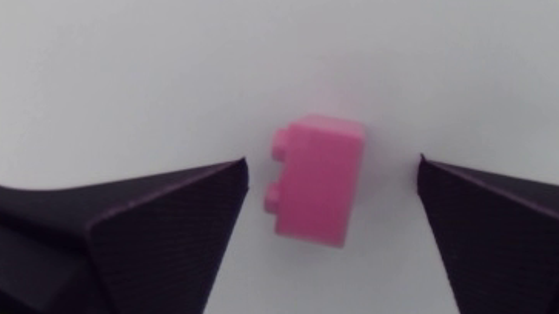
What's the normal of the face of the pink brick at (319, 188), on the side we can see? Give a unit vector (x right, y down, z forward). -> [-0.20, 0.21, -0.96]
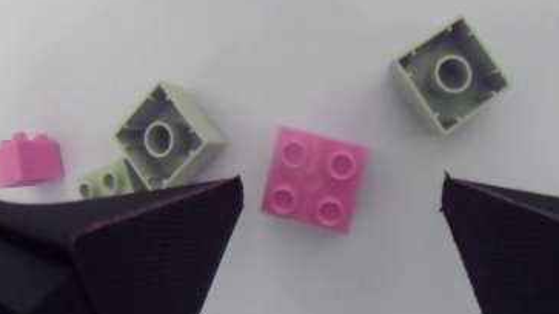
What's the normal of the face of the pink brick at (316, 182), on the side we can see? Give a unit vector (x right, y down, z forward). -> [-0.18, 0.04, -0.98]
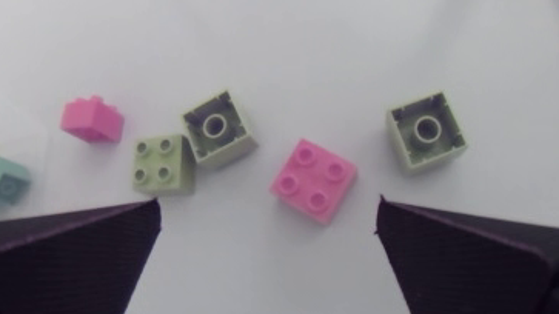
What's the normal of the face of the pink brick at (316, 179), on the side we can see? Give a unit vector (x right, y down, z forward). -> [-0.20, -0.29, -0.94]
